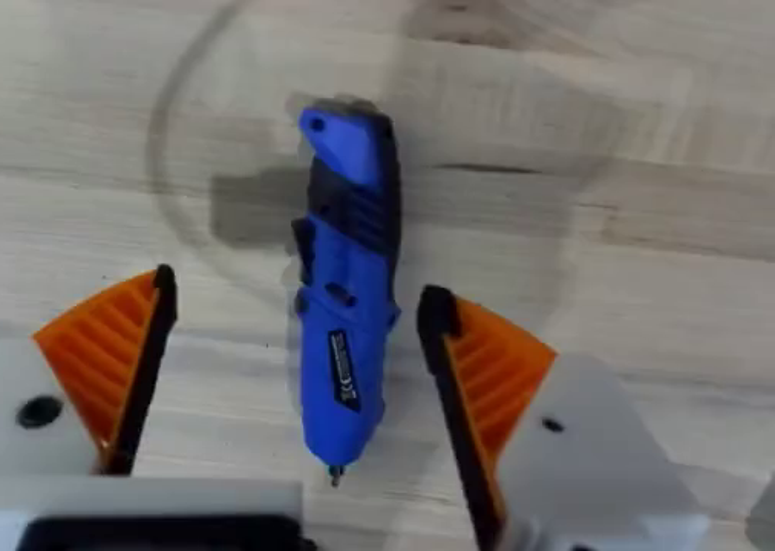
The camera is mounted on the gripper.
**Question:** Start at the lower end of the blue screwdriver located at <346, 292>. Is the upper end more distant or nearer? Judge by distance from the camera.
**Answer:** Nearer

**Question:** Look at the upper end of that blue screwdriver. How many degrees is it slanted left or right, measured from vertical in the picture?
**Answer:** Right by 3 degrees

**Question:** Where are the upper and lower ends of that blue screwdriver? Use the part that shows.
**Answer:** <356, 104> and <335, 486>

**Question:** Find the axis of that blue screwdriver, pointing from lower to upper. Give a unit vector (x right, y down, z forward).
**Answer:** x=0.08, y=-0.94, z=-0.33

